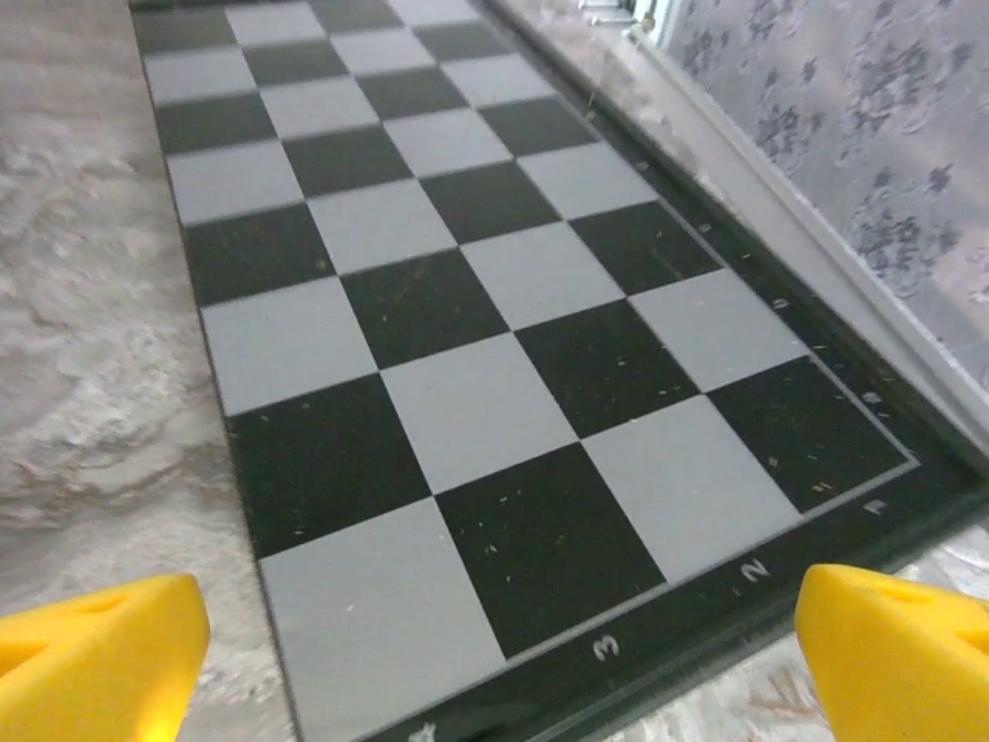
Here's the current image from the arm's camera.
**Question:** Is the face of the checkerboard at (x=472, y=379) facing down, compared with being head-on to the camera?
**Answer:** No

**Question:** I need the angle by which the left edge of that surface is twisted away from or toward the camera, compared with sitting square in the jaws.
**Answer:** 5° toward

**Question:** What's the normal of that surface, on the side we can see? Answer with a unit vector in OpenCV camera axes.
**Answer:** x=0.07, y=-0.62, z=-0.78

